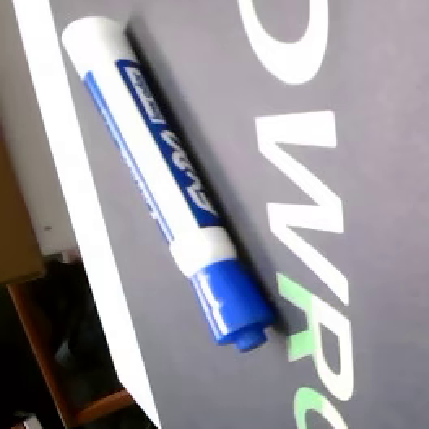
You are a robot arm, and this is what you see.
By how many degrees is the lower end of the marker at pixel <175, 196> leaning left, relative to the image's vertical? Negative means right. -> -28
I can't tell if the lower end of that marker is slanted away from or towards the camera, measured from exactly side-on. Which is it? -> towards
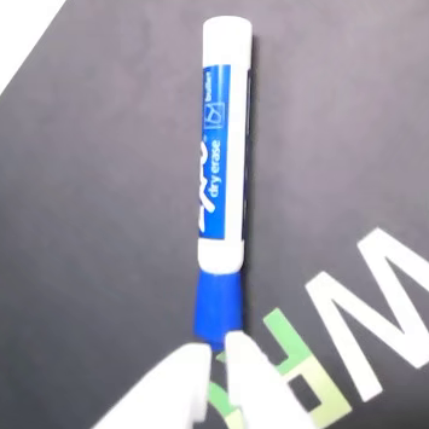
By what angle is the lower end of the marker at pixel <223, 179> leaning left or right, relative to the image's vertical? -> 2 degrees left
